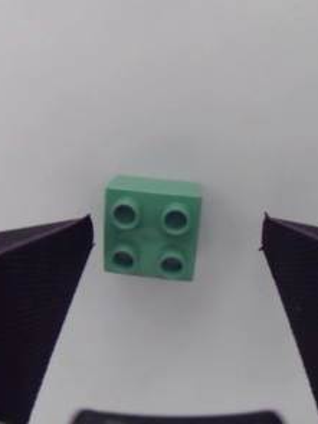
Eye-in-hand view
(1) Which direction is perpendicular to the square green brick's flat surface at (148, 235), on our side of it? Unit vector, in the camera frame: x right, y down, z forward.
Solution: [-0.06, 0.32, -0.95]
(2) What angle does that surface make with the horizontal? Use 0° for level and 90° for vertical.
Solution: 2°
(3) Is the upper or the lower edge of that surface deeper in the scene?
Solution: the lower edge
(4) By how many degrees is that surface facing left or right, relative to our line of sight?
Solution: 6° left
